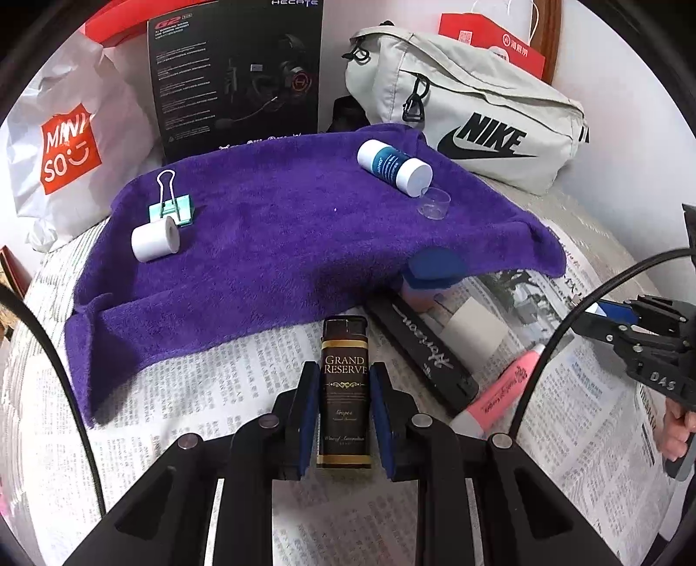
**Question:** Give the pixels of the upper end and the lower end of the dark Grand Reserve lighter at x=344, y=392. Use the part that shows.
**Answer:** x=343, y=315 and x=345, y=468

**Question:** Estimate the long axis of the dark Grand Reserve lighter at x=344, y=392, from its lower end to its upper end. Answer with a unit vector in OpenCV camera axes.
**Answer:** (-0.02, -0.77, 0.63)

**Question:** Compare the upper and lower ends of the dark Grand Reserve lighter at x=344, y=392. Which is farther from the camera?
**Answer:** The upper end

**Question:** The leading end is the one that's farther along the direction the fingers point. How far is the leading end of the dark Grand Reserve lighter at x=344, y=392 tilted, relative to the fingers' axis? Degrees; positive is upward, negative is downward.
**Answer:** 40

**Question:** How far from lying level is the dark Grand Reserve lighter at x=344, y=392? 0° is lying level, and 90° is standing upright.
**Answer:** 1°

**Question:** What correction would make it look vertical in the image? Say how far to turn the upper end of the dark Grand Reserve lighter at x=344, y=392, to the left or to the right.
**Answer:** 0°

